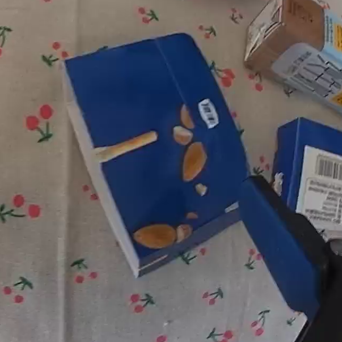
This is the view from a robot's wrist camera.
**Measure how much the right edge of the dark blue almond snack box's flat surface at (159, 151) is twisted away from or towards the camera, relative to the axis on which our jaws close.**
10° away

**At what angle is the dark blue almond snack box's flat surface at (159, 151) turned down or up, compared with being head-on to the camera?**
11° up

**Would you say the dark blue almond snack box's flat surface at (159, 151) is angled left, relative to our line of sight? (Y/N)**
N

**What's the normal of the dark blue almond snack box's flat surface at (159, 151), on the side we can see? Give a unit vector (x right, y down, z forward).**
x=0.39, y=-0.12, z=-0.91

